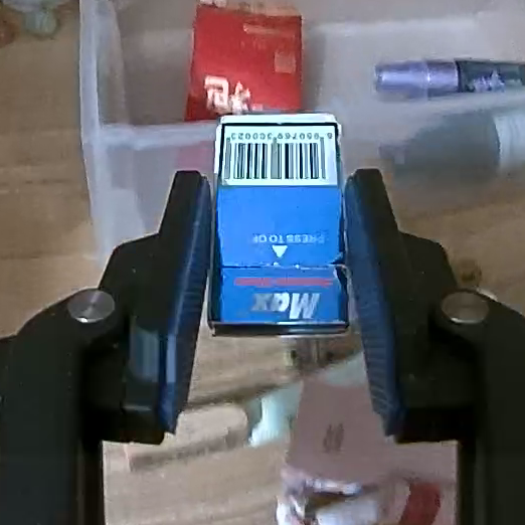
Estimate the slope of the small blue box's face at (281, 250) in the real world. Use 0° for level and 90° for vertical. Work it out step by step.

Normal (right, down, forward): x=-0.10, y=-0.26, z=-0.96
Up: x=0.11, y=-0.54, z=-0.84
Result: 21 degrees

